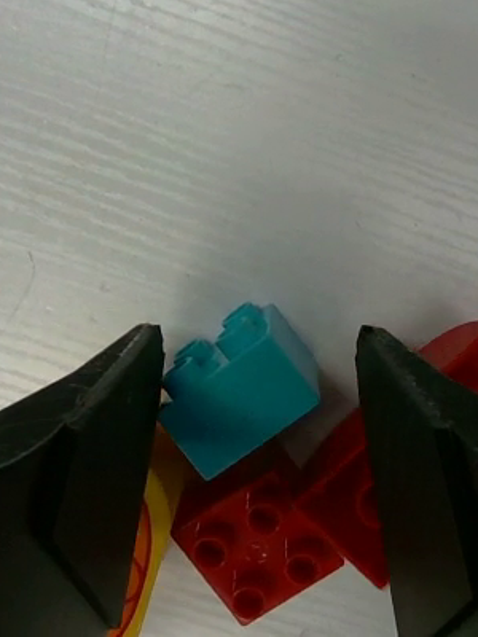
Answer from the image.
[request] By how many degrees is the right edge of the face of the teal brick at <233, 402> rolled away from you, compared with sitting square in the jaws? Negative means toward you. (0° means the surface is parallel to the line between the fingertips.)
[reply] 5
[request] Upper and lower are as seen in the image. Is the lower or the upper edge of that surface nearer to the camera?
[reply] the upper edge
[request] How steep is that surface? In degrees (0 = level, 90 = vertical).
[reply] 7°
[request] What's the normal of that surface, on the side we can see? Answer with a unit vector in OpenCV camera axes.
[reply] x=0.05, y=0.29, z=-0.96
